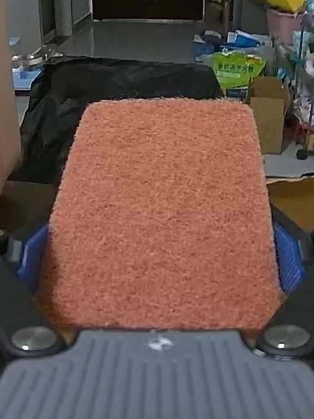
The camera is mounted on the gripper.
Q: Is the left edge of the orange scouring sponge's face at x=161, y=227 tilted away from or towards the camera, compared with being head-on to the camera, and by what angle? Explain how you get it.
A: Normal (right, down, forward): x=-0.03, y=-0.63, z=-0.78
Result: 2 degrees away from the camera
